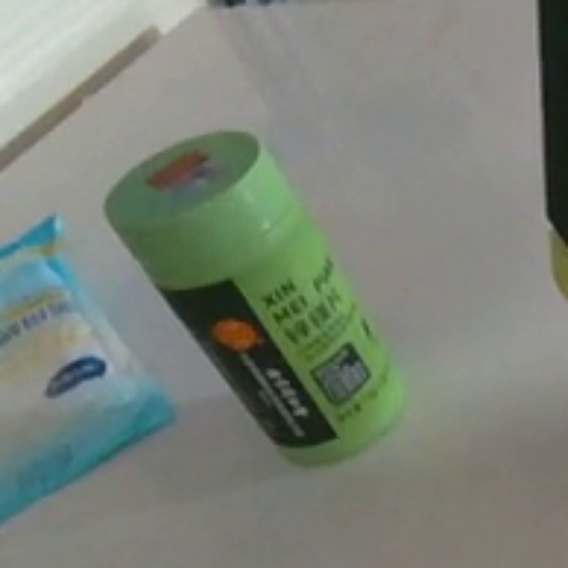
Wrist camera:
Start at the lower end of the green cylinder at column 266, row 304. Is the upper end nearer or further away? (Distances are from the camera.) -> Nearer
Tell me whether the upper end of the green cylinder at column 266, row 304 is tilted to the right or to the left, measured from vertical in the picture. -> To the left
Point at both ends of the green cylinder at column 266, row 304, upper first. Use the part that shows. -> column 170, row 145 and column 357, row 452
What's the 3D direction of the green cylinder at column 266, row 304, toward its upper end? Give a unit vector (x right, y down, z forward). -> x=-0.42, y=-0.78, z=-0.46
